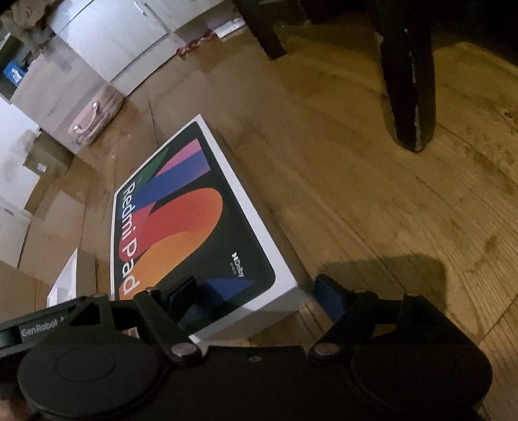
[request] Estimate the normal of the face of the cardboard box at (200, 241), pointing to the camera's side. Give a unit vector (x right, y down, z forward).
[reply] [-0.46, -0.48, -0.75]
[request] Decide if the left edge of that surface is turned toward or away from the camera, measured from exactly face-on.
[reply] Away.
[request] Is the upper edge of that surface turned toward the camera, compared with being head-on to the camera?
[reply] No.
